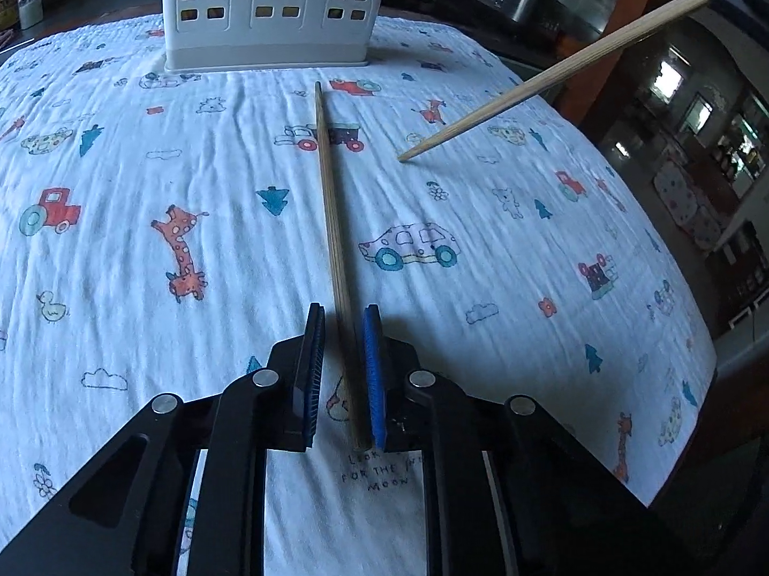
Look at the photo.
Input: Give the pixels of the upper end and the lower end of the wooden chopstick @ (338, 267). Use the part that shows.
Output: (316, 82) and (363, 450)
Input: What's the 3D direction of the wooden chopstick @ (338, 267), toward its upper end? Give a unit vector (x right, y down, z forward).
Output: (-0.18, -0.89, 0.42)
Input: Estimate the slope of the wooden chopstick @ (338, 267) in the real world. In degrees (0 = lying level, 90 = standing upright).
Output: 1°
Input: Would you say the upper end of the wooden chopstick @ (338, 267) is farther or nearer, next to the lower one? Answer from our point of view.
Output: farther
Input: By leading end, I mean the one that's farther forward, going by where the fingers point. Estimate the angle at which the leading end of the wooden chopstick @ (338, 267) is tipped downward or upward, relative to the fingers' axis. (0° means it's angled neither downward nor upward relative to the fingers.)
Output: up by 39°
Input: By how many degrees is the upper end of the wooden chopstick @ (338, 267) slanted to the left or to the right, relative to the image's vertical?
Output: left by 7°
